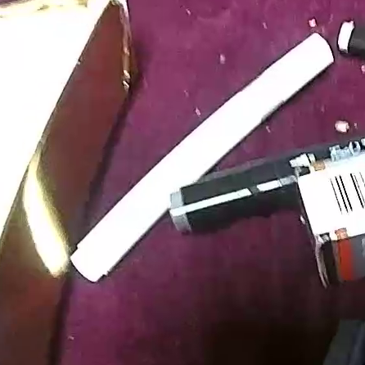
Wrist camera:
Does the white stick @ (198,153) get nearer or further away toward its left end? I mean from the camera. Nearer.
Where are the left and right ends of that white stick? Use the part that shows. (79,274) and (330,43)
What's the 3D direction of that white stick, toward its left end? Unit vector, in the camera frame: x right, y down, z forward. (-0.73, 0.66, -0.16)
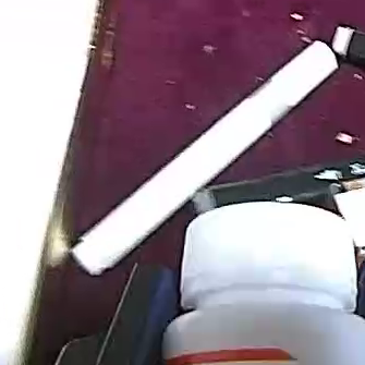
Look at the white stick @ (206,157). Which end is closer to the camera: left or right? Left.
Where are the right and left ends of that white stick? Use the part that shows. (332,48) and (80,266)
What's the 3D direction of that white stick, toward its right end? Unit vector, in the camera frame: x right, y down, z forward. (0.71, -0.61, 0.35)
